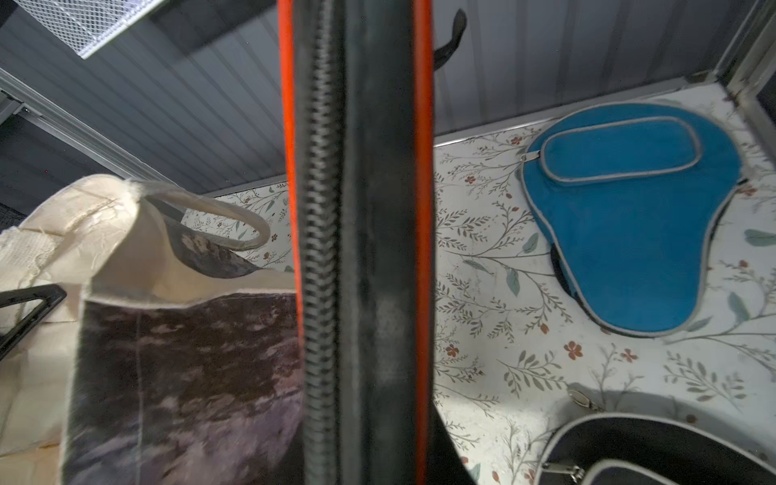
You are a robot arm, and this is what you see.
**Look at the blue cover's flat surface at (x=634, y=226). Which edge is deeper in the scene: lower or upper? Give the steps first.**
Normal (right, down, forward): x=-0.43, y=-0.42, z=-0.80
Result: The upper edge

